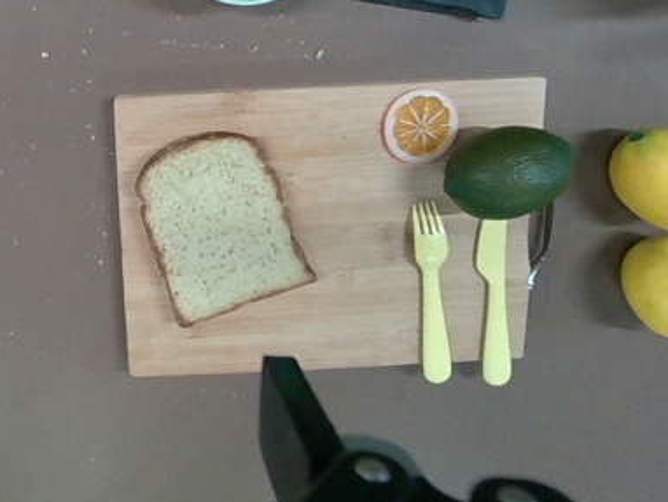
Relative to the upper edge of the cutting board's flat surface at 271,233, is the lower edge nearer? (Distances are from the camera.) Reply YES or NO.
NO
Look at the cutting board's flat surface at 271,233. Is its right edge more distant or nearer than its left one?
More distant.
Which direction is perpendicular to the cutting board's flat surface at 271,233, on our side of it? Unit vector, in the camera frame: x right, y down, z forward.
x=0.27, y=0.37, z=-0.89
